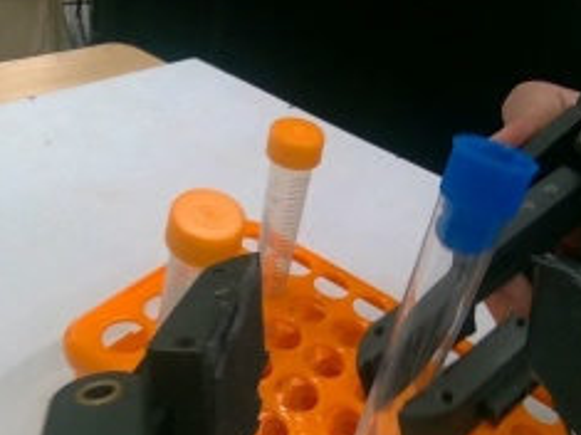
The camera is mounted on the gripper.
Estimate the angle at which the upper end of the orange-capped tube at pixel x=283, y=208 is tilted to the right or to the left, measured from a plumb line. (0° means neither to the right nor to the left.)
Left by 3°
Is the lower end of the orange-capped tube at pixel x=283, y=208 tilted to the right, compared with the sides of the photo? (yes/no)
No
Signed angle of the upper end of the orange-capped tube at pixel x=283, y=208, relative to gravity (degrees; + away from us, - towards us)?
-4
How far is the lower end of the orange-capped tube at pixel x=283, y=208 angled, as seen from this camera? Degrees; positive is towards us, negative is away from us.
-38
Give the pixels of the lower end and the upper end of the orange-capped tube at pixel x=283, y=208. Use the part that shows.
x=269, y=295 and x=298, y=118
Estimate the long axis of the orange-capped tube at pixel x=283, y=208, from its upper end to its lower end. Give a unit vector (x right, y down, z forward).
[-0.14, 0.78, 0.61]
